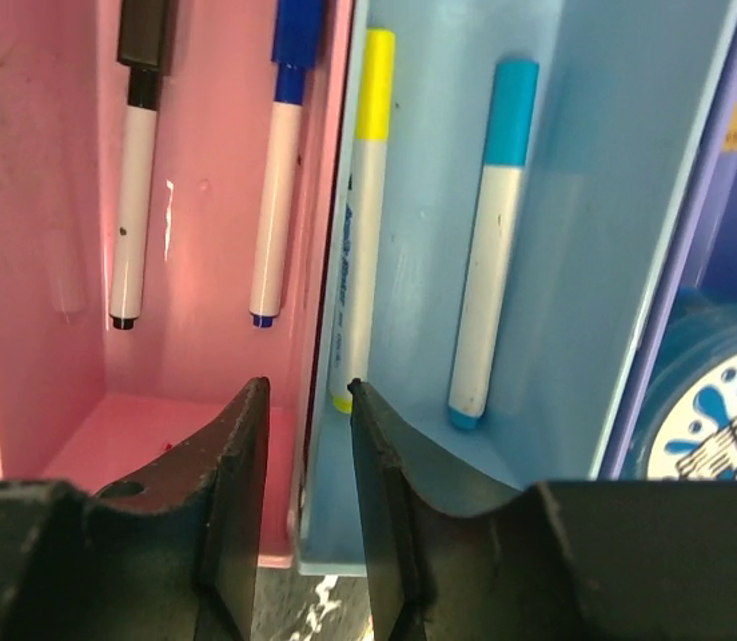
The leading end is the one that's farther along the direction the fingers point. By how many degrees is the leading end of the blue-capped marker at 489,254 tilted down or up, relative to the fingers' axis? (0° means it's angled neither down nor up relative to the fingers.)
57° up

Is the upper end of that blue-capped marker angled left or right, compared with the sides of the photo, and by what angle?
8° right

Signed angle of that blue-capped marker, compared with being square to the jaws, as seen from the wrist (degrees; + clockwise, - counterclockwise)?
4

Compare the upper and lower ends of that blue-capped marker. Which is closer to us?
upper

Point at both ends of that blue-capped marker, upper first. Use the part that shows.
517,59 and 463,429

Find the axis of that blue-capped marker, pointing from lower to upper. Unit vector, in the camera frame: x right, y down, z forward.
x=0.08, y=-0.96, z=-0.27

